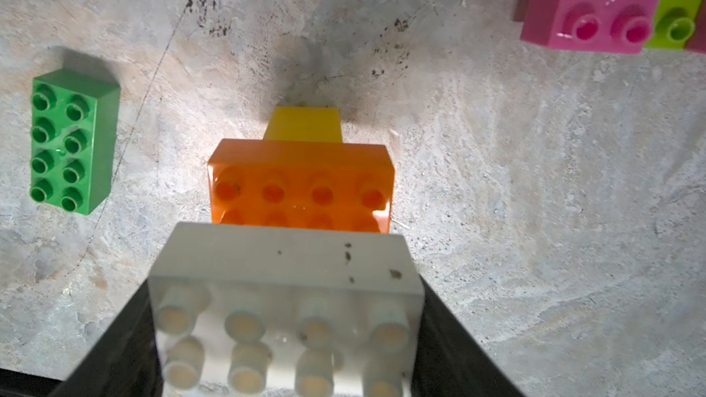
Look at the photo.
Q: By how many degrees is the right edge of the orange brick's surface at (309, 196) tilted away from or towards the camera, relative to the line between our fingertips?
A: Towards by 5 deg.
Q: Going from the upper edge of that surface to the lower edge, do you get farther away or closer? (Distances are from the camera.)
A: Farther away.
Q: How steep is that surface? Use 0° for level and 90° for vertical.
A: 11 deg.
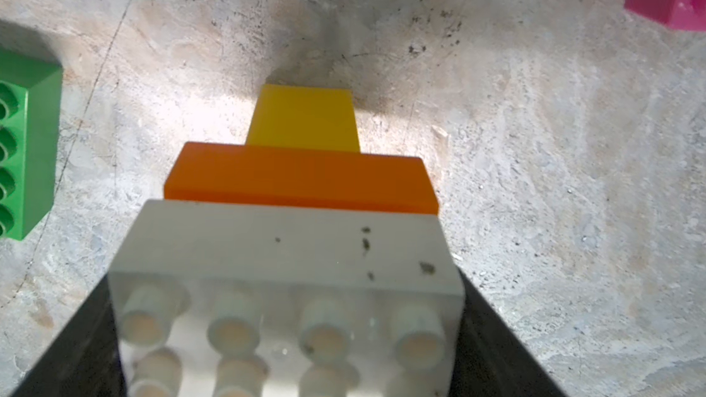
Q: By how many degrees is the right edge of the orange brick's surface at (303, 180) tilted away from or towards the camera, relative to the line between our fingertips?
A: Away by 1 deg.
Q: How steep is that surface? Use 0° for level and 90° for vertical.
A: 89 deg.
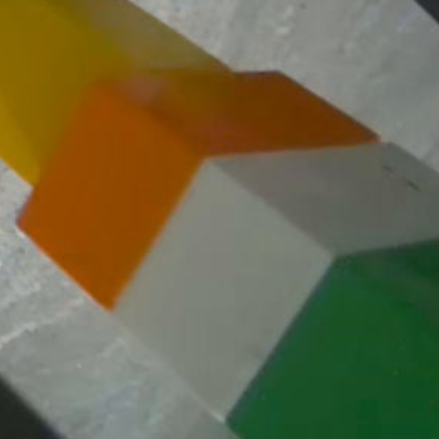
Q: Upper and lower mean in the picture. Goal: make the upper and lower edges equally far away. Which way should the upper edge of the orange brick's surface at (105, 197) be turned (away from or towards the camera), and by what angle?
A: Turn it away from the camera by 6 deg.
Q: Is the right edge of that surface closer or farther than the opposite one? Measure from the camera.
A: Closer.
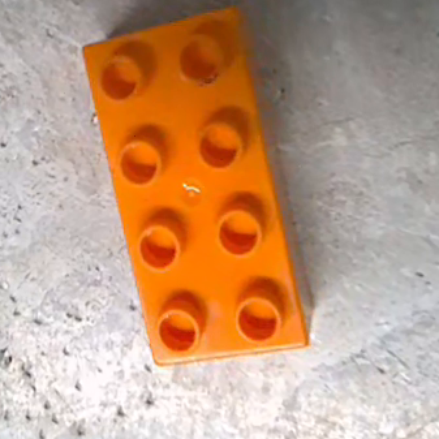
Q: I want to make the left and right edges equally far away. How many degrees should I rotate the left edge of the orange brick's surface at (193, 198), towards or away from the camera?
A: Turn it towards the camera by 7 deg.
